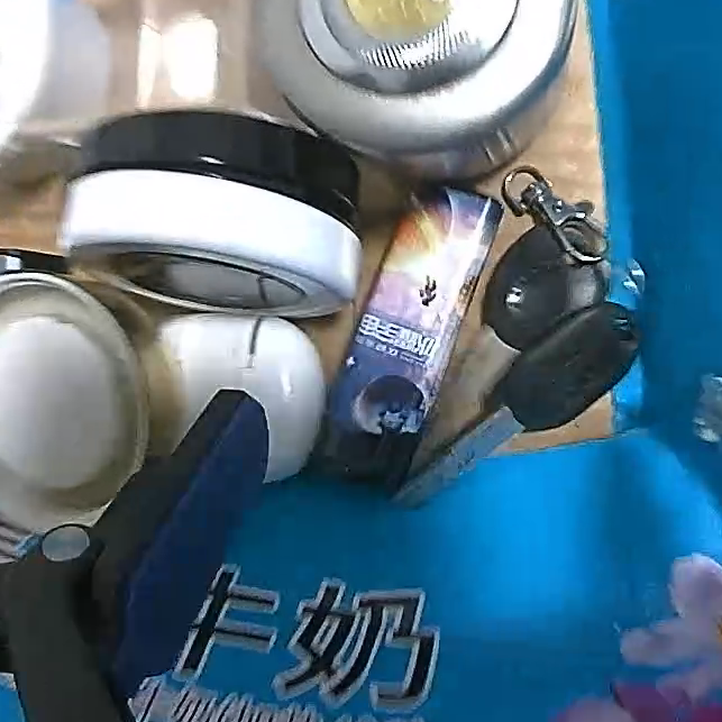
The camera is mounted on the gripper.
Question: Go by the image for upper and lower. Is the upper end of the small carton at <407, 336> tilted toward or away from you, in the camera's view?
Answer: toward me

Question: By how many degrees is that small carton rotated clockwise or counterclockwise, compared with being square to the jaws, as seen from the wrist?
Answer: 22° clockwise

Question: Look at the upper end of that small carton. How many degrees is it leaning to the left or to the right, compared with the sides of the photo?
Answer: 21° to the right

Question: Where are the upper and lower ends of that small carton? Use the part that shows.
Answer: <464, 188> and <352, 484>

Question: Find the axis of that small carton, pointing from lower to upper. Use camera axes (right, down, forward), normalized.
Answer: (0.35, -0.92, -0.20)

